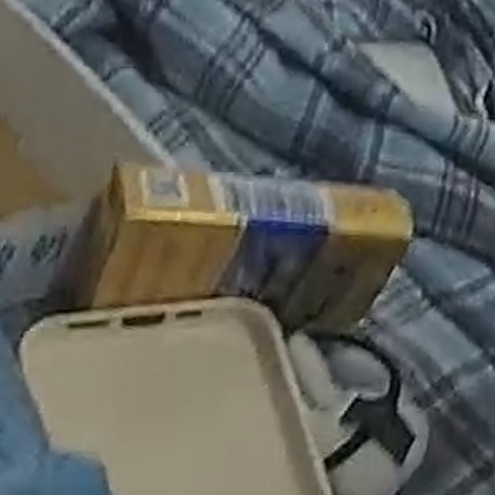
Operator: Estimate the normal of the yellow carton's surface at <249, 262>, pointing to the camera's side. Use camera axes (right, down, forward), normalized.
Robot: [0.22, 0.71, -0.67]
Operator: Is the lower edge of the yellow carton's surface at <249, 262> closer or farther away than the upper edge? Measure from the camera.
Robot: farther away
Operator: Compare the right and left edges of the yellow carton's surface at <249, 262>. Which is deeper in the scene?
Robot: the right edge
